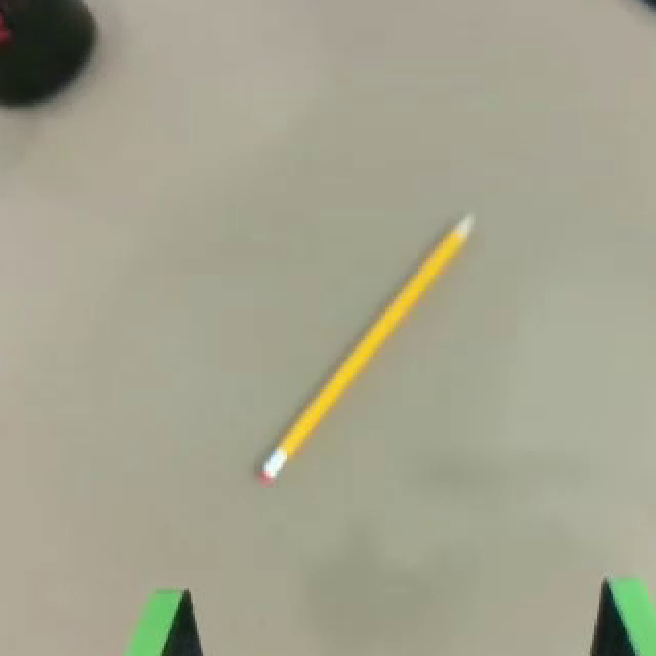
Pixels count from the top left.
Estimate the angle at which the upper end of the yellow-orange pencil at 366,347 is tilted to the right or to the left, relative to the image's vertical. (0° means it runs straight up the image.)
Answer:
39° right
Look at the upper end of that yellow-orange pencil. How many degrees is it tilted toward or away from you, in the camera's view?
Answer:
3° away
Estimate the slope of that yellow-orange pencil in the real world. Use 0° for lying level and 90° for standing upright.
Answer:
0°
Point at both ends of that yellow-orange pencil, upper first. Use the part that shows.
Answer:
473,217 and 261,478
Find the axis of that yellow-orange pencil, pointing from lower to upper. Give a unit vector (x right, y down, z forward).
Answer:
(0.63, -0.78, 0.03)
